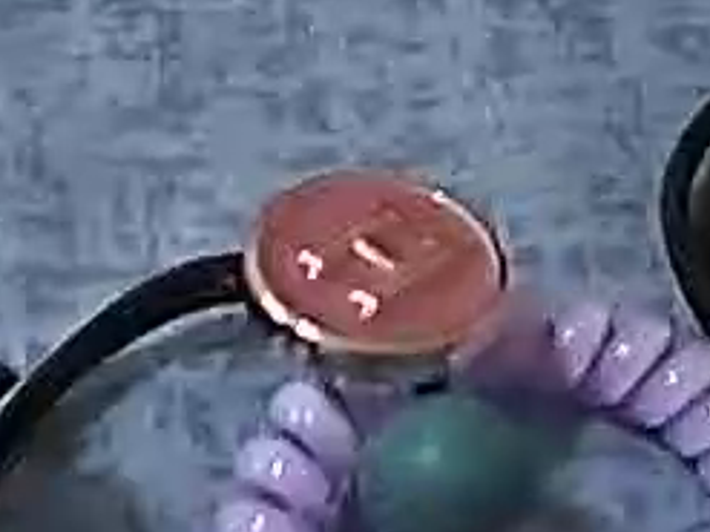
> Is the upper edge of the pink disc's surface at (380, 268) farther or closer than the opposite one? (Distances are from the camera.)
Farther.
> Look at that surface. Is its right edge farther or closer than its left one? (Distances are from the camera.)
Farther.
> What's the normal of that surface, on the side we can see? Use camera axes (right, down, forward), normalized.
[0.11, -0.58, -0.80]
